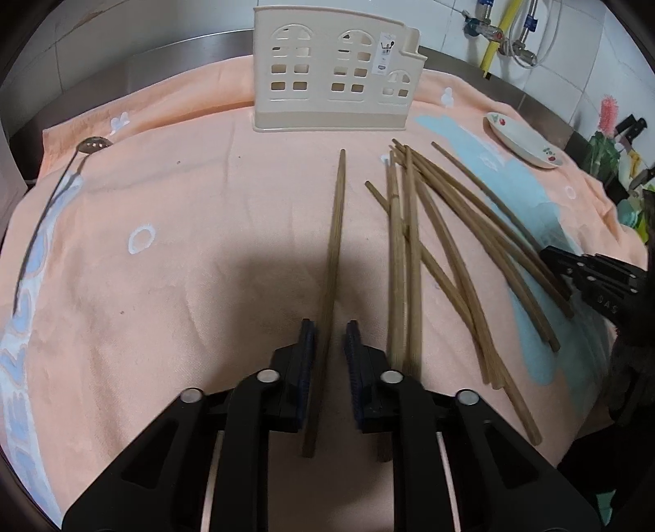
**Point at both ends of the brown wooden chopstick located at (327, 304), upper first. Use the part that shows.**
(345, 149) and (309, 457)

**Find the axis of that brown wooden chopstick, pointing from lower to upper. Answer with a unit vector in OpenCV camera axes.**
x=0.11, y=-0.82, z=0.56

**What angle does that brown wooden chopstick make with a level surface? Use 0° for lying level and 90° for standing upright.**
0°

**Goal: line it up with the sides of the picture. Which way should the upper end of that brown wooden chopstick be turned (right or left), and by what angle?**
turn it 7° left

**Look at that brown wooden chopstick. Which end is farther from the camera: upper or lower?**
the upper end

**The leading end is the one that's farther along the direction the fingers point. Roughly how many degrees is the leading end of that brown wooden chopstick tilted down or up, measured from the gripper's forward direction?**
40° up

